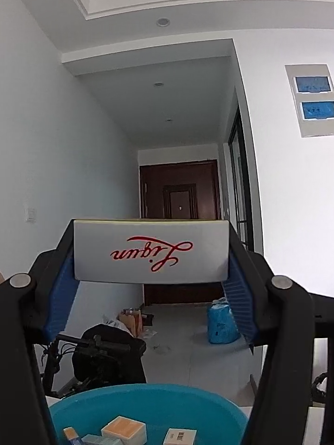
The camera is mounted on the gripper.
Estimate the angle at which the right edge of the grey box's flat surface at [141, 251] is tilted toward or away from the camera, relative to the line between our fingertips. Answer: 2° away
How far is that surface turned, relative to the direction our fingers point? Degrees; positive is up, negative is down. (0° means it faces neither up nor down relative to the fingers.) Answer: 40
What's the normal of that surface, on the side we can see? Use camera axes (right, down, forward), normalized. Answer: [0.11, -0.20, -0.97]
